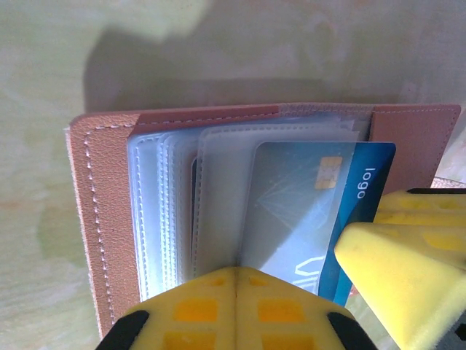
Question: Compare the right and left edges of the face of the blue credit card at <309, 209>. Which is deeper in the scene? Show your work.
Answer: Normal (right, down, forward): (0.37, 0.38, -0.85)
Result: the right edge

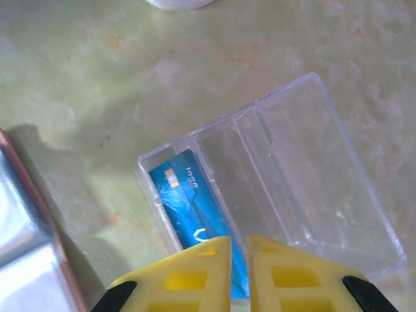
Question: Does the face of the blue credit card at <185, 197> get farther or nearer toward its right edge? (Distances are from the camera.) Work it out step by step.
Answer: Normal (right, down, forward): (-0.48, 0.15, -0.87)
Result: nearer

